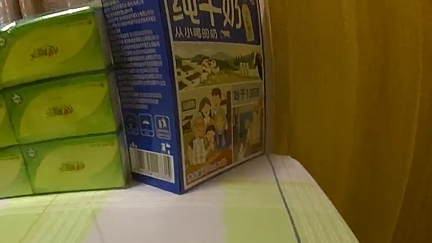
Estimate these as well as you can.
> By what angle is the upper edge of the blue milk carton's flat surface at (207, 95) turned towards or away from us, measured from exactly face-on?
towards by 6°
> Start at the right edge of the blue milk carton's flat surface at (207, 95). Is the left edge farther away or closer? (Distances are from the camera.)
closer
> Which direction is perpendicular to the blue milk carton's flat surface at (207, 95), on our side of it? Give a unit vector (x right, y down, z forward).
(0.82, 0.12, -0.56)
